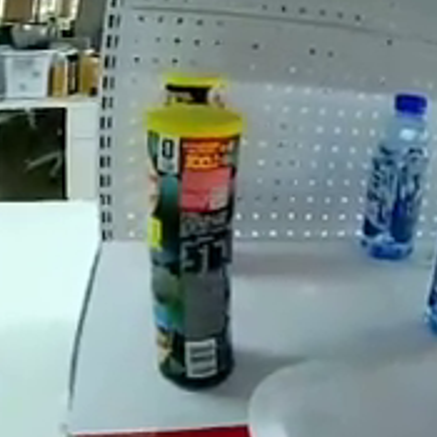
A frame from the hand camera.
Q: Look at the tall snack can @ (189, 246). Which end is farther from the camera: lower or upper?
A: the lower end
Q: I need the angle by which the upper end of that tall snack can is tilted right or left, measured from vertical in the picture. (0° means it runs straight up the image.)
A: 1 degree left
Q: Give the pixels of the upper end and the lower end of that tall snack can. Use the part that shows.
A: (194, 105) and (199, 386)
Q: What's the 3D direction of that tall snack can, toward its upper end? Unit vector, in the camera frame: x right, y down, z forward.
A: (0.02, -0.92, -0.40)
